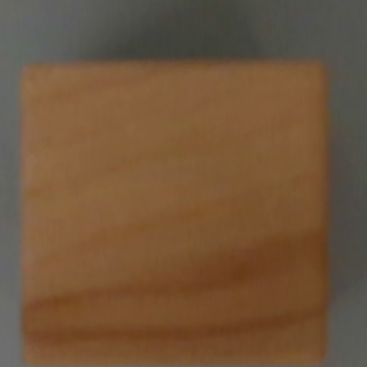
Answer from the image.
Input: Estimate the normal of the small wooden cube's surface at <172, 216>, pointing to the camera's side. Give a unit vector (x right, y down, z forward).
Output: x=0.04, y=-0.04, z=-1.00
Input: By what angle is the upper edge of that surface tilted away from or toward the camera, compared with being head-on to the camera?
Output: away from the camera by 1 degree
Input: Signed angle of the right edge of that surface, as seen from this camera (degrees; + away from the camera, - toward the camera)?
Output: 2
